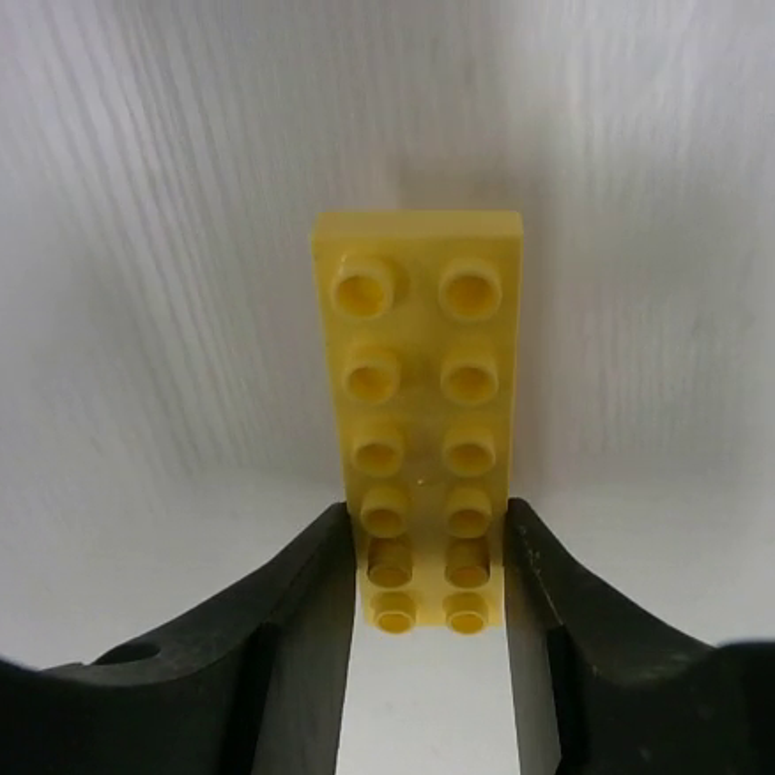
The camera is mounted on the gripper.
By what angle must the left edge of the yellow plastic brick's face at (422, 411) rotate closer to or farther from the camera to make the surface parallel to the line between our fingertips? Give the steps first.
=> Normal (right, down, forward): x=-0.08, y=0.55, z=-0.83
Line between the fingertips: x=0.99, y=-0.02, z=-0.10
Result: 0 deg
